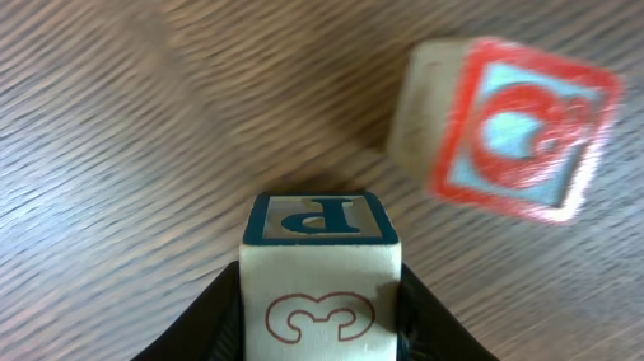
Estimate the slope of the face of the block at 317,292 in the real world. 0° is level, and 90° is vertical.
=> 1°
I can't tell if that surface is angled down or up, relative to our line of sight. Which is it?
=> down
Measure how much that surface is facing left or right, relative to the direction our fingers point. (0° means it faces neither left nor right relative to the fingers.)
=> right by 4°
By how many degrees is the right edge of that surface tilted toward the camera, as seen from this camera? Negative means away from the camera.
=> -4
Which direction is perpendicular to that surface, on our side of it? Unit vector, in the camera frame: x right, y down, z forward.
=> [0.07, 0.30, -0.95]
